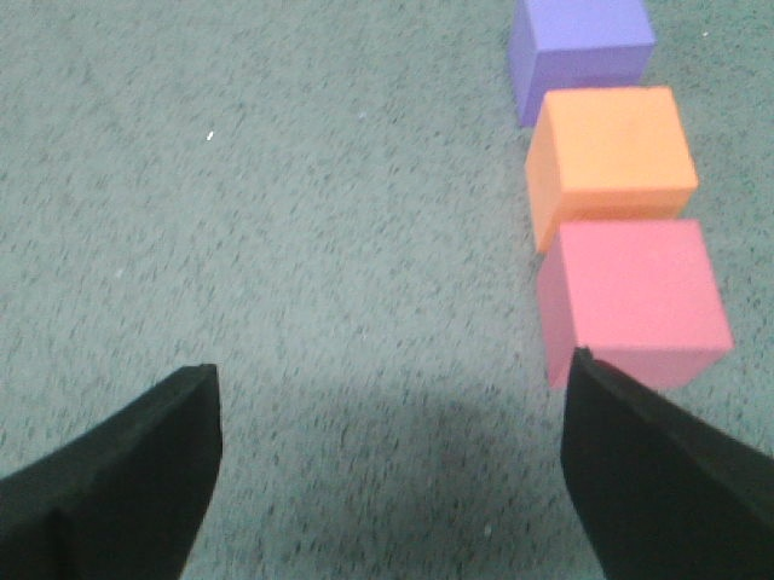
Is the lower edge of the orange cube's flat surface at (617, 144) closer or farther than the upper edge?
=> Closer.
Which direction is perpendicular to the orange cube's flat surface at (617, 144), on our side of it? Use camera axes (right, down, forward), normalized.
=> (-0.05, -0.43, -0.90)
